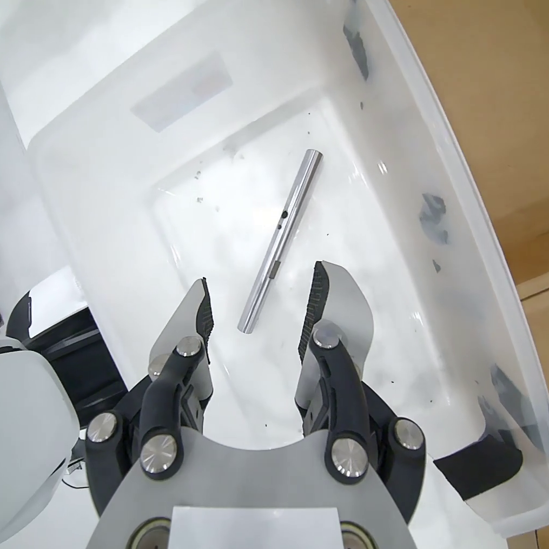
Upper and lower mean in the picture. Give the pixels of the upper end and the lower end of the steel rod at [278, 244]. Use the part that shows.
[315, 149] and [243, 332]
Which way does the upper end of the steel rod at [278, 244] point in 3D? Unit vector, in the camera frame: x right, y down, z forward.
(0.37, -0.91, -0.17)
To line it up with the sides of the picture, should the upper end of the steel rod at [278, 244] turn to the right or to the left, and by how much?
Turn it to the left by 21°.
